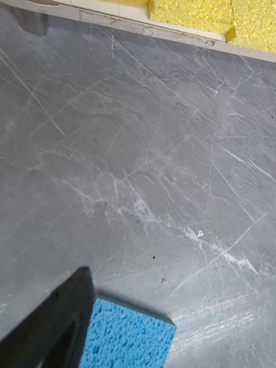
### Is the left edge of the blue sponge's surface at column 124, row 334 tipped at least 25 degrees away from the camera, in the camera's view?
No

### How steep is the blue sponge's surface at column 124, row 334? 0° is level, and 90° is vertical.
0 degrees

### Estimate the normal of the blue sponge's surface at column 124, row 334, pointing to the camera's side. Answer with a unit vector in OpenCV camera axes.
x=0.24, y=-0.04, z=-0.97

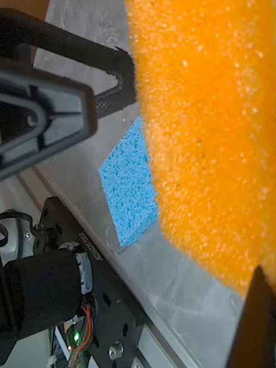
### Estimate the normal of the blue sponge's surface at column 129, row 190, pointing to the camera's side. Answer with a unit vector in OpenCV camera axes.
x=-0.82, y=0.09, z=-0.57

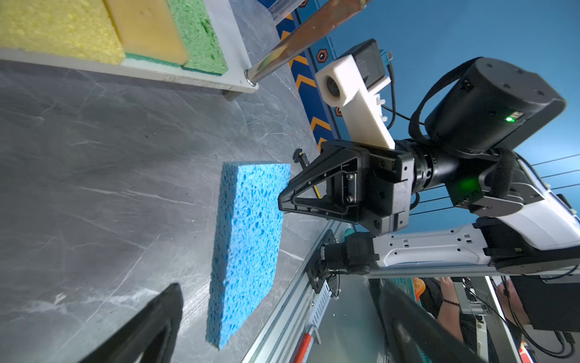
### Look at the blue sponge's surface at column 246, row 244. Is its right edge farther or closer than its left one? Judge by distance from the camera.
Farther

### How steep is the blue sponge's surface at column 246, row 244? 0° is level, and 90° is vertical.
29 degrees

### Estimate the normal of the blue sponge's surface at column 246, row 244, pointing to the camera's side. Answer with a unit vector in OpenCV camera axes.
x=0.88, y=0.22, z=-0.41

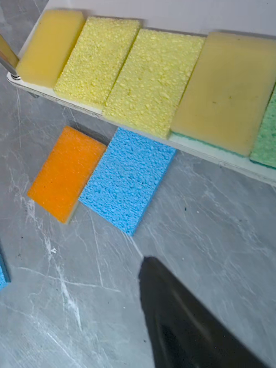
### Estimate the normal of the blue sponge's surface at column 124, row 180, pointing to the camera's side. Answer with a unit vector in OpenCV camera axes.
x=-0.12, y=-0.22, z=-0.97

